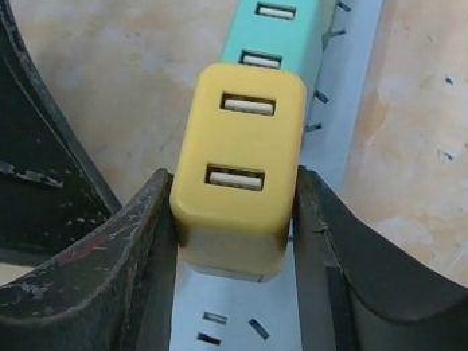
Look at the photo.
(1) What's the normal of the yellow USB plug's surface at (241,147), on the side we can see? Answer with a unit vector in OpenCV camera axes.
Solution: x=-0.01, y=-0.33, z=-0.94
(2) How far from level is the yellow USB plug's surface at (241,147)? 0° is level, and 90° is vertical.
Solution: 7 deg
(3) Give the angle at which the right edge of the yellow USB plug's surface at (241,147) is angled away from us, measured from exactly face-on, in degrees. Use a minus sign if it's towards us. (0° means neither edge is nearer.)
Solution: 0
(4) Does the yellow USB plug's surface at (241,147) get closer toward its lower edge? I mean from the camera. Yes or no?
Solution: yes
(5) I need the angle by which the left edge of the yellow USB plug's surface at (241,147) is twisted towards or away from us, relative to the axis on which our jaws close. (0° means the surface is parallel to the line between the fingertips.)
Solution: towards us by 1 deg
